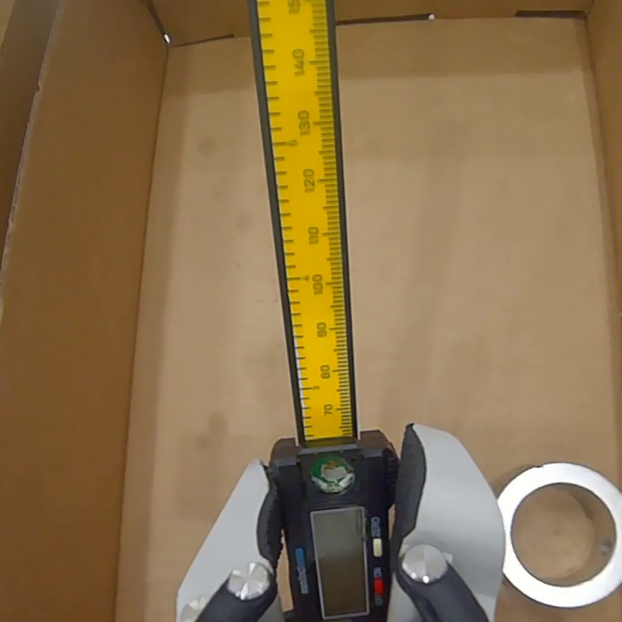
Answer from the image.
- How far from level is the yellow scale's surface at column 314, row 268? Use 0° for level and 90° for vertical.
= 35 degrees
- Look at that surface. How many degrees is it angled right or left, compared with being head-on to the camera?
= 3 degrees right
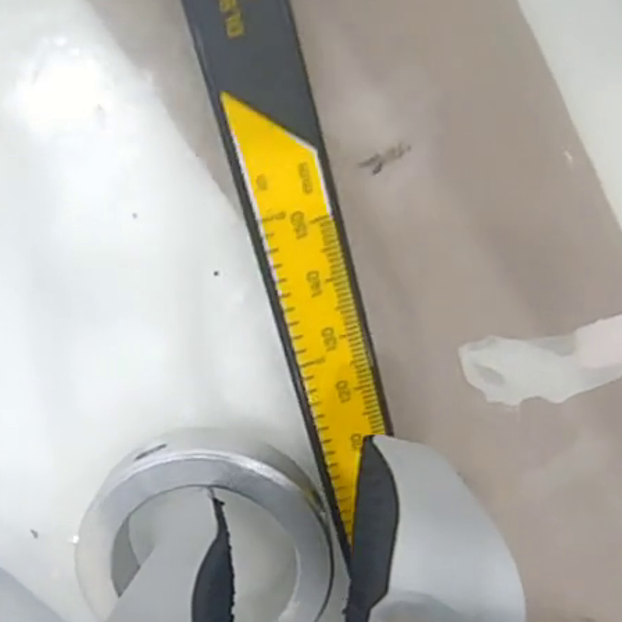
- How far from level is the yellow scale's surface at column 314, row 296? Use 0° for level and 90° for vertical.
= 7 degrees
